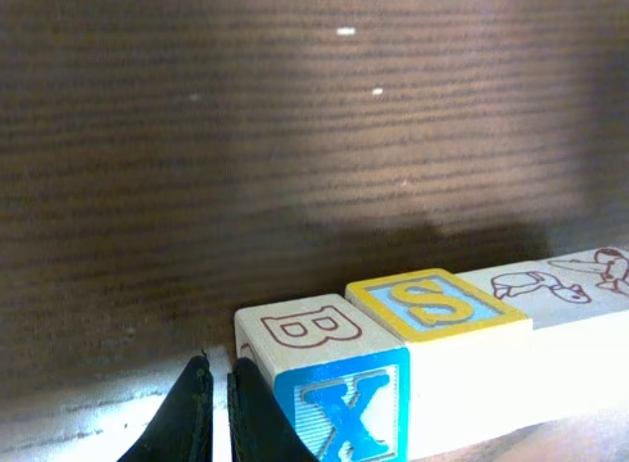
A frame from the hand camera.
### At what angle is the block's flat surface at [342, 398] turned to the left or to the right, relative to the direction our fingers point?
11° right

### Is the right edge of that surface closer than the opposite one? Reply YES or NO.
NO

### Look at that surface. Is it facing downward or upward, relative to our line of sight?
down

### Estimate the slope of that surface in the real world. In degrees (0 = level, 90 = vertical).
8°

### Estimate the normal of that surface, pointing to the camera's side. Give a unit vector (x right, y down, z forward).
x=0.38, y=0.22, z=-0.90

